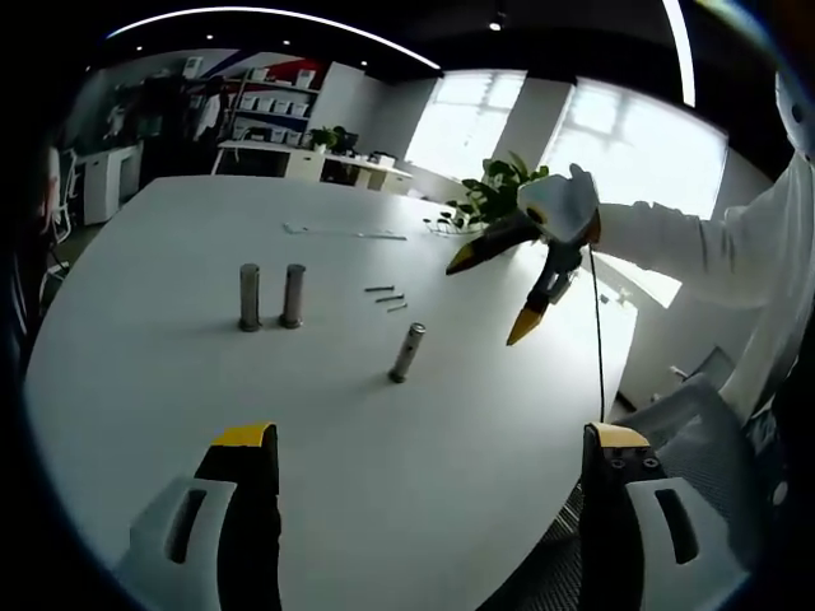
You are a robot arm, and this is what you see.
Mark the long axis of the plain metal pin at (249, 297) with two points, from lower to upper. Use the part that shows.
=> (250, 331) and (250, 264)
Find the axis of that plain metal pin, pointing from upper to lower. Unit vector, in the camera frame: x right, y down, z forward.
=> (-0.30, 0.83, 0.47)
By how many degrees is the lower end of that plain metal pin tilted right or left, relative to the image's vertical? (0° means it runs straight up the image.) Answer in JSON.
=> {"direction": "none", "degrees": 0}
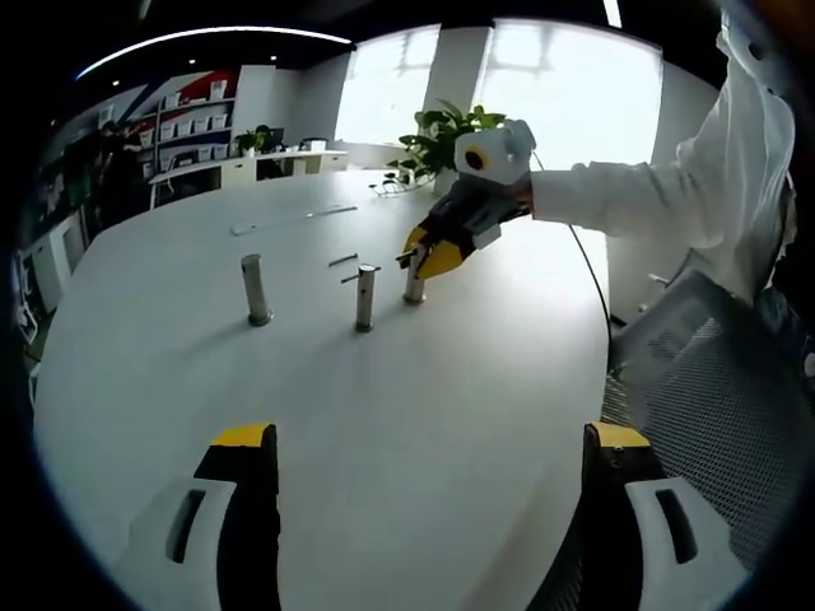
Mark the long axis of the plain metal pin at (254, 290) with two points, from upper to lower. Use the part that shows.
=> (248, 255) and (262, 325)
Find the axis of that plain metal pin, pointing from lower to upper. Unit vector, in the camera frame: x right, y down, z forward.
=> (0.12, -0.82, -0.56)
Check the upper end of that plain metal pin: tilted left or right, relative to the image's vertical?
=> Left.
